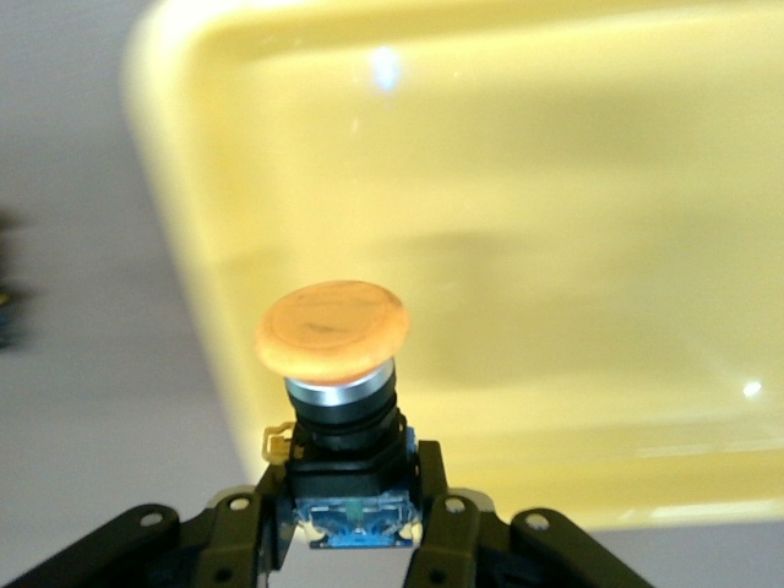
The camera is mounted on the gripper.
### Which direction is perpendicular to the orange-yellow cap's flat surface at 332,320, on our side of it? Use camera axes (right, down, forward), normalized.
x=-0.08, y=-0.81, z=-0.58

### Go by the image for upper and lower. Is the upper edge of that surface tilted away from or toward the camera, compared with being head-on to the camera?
Away.

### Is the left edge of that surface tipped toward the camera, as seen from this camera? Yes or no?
No.

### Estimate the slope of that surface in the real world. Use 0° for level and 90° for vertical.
81 deg.

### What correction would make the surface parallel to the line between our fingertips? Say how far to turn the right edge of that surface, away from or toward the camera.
Turn it 4 deg away from the camera.

